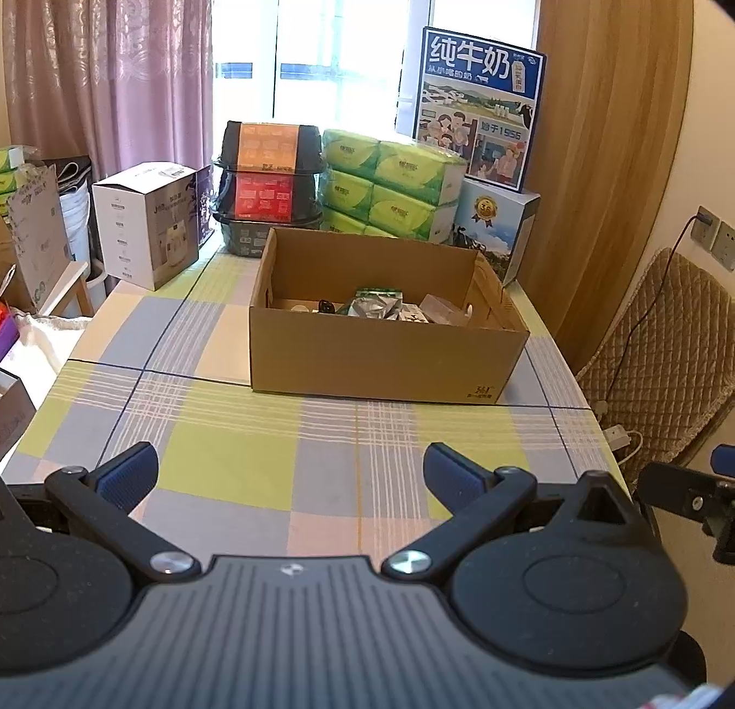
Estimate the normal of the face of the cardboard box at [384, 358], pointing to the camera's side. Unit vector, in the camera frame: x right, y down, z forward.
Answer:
[0.08, 0.68, -0.73]
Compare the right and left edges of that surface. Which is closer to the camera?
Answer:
Left
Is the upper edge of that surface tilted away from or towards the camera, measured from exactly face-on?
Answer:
Towards
